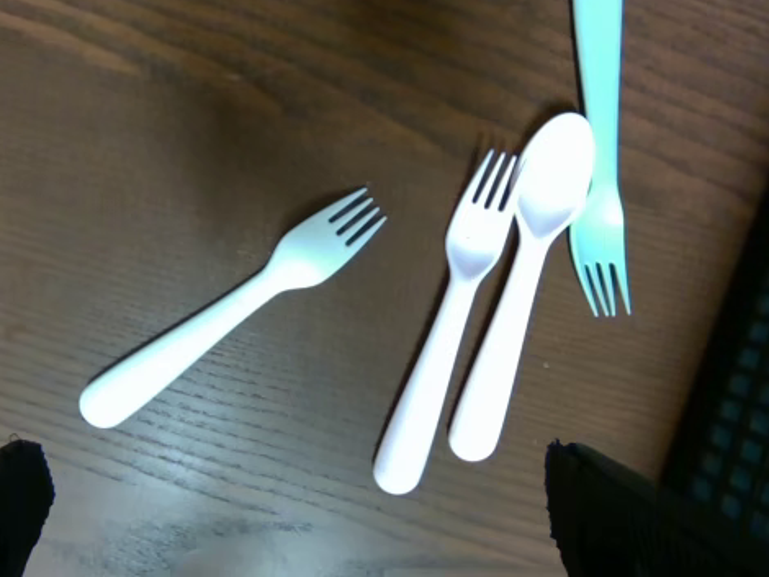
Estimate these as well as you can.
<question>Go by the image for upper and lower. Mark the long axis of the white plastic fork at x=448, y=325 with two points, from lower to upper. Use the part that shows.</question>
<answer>x=392, y=494 and x=504, y=154</answer>
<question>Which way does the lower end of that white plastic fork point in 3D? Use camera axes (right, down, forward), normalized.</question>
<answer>(-0.30, 0.95, 0.03)</answer>
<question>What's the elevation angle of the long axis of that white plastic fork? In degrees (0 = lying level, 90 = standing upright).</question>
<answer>0°.</answer>
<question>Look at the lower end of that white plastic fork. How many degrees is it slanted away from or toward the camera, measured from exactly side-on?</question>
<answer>4° away.</answer>
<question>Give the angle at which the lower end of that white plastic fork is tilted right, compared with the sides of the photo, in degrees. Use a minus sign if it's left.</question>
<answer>-18</answer>
